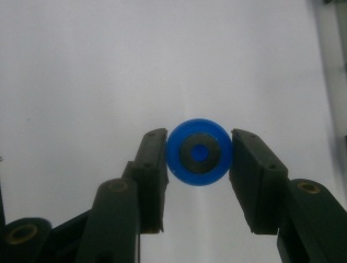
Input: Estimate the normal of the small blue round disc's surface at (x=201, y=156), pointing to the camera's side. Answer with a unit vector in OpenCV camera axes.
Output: x=-0.14, y=0.26, z=-0.96
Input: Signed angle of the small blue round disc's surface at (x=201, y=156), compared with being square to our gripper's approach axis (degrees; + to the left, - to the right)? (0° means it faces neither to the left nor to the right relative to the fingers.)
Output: 8
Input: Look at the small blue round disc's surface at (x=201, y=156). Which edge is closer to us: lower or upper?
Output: the upper edge
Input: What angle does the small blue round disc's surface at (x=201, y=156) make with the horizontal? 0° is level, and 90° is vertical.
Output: 21 deg
